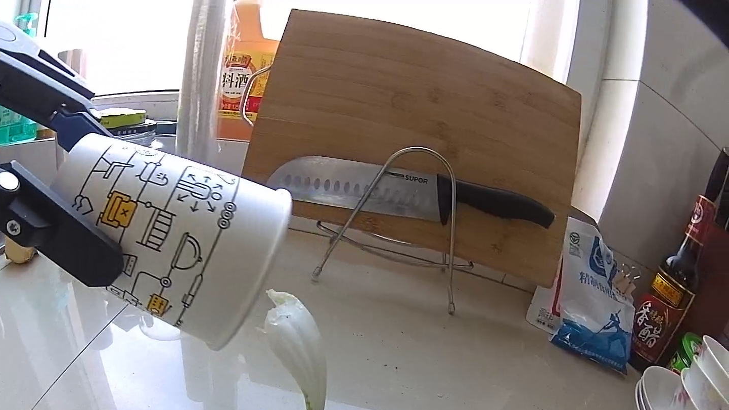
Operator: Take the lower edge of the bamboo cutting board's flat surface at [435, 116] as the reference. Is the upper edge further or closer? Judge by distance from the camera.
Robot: further
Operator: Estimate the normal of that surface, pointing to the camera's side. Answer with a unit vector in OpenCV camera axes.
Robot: x=0.03, y=-0.13, z=-0.99
